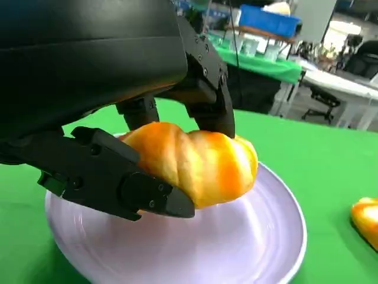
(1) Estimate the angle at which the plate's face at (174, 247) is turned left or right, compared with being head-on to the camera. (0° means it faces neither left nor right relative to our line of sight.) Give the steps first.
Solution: Normal (right, down, forward): x=0.19, y=-0.87, z=-0.45
Result: right by 11°
